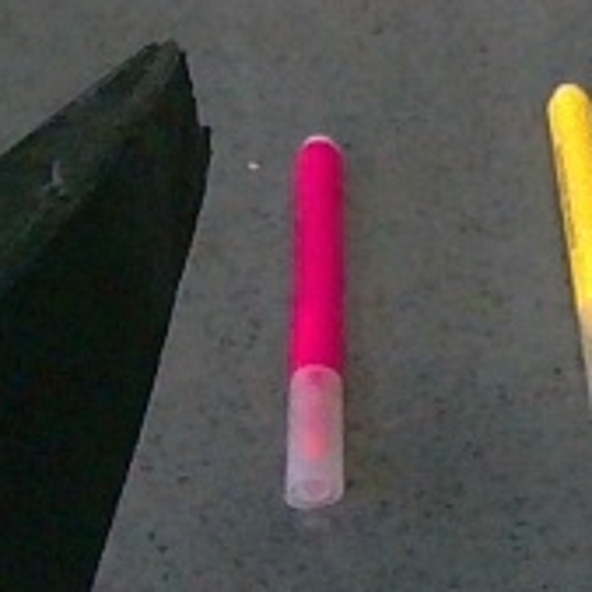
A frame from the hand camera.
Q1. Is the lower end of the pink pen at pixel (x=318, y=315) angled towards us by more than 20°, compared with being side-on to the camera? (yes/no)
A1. Yes.

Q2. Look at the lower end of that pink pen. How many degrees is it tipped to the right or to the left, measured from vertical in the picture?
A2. 1° to the left.

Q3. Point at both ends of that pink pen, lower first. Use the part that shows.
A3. (x=314, y=506) and (x=321, y=138)

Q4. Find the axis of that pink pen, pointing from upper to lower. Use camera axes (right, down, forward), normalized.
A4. x=0.00, y=0.77, z=-0.63

